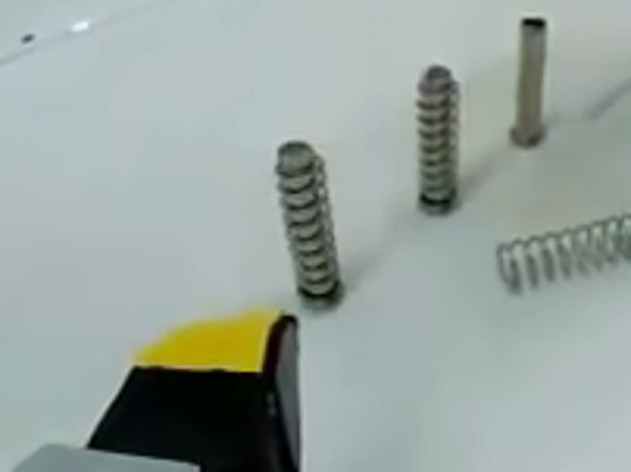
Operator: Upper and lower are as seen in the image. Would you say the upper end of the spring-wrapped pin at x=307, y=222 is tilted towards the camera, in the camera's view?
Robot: Yes.
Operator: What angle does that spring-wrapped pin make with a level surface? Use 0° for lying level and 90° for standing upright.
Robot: 88°.
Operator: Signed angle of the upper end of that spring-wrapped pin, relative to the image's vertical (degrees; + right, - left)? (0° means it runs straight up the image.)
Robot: -9
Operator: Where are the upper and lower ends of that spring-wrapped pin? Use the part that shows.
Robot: x=296, y=141 and x=322, y=303
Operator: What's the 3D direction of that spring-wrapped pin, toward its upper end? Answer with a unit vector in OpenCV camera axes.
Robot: [-0.11, -0.77, -0.63]
